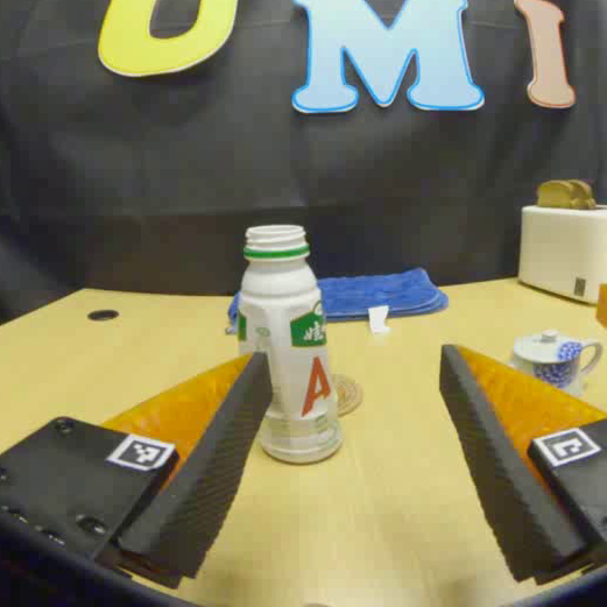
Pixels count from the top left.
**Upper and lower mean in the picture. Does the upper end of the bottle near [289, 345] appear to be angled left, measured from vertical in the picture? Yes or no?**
yes

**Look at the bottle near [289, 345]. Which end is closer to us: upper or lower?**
upper

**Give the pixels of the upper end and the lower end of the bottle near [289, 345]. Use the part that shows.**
[272, 225] and [313, 462]

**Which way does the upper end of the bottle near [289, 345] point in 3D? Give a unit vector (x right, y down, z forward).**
x=-0.10, y=-0.95, z=-0.31

